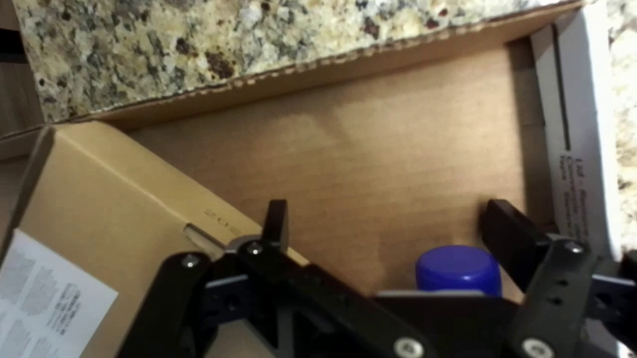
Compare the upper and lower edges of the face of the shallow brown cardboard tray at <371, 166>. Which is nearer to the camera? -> The upper edge.
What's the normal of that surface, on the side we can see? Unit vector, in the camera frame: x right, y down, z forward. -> (-0.22, 0.22, -0.95)
